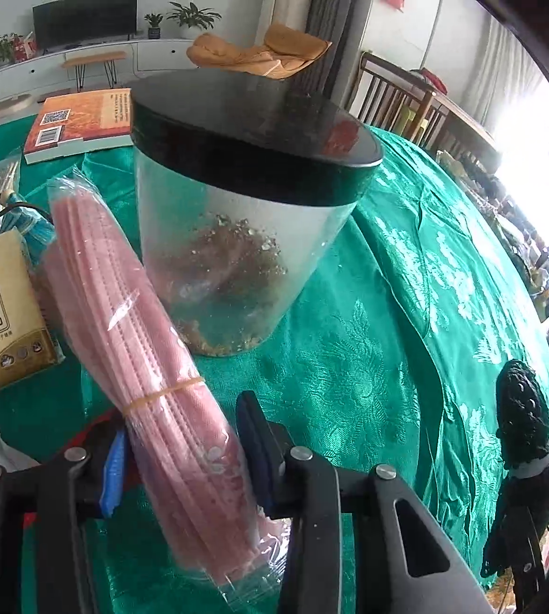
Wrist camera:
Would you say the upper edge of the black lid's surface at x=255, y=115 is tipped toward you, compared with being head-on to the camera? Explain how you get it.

Normal (right, down, forward): x=0.33, y=-0.48, z=-0.81
Result: no

